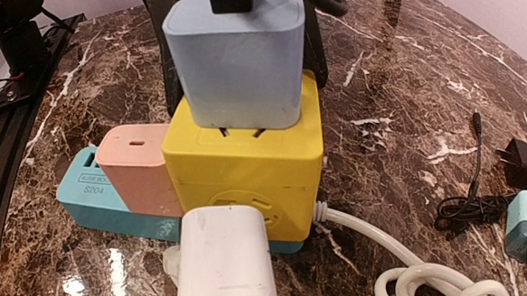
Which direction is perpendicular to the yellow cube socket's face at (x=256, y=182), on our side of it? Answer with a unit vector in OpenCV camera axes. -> (-0.07, 0.68, -0.73)
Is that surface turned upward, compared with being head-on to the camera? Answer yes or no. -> no
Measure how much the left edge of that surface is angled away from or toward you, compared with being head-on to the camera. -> 8° away
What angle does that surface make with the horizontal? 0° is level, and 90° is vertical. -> 87°
